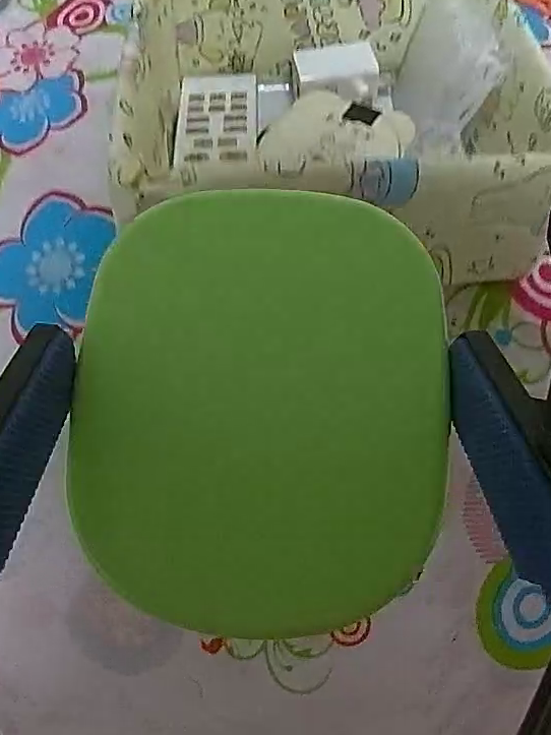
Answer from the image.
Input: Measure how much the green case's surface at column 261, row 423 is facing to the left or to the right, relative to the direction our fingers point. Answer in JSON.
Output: {"direction": "left", "degrees": 7}
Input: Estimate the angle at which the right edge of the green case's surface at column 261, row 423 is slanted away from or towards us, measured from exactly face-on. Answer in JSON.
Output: {"direction": "towards", "degrees": 4}
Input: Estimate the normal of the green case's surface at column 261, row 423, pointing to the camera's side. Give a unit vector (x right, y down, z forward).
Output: x=-0.05, y=-0.18, z=-0.98
